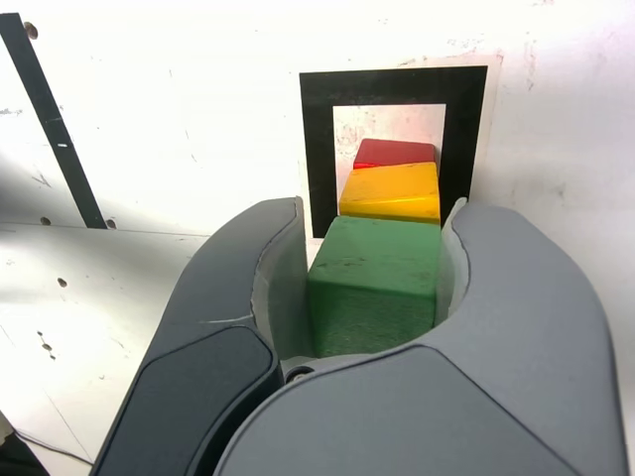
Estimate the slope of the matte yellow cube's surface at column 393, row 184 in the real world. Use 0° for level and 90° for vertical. 89°
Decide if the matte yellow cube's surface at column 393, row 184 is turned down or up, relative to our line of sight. up
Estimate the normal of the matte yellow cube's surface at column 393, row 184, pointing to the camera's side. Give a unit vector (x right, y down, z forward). x=-0.15, y=-0.84, z=-0.52
